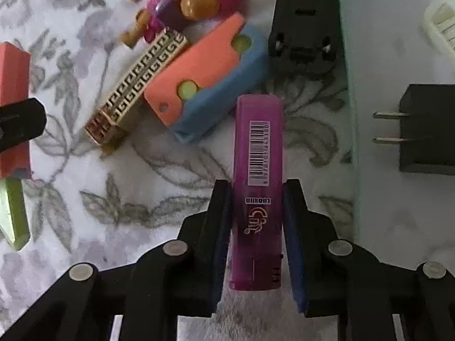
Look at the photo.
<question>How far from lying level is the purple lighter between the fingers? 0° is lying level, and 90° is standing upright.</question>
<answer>3 degrees</answer>
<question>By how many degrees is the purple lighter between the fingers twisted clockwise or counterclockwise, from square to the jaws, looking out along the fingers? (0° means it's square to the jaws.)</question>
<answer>clockwise by 2 degrees</answer>
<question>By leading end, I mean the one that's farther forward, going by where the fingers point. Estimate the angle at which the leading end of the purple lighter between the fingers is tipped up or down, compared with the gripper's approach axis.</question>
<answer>up by 57 degrees</answer>
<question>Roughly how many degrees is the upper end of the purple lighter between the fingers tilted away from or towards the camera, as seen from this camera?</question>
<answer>away from the camera by 2 degrees</answer>
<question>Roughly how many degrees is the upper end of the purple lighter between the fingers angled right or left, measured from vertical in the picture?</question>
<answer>right by 1 degree</answer>
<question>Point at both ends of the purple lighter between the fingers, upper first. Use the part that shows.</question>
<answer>(260,94) and (255,292)</answer>
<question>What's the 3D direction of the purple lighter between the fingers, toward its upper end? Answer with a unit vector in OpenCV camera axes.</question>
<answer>[0.04, -0.99, 0.10]</answer>
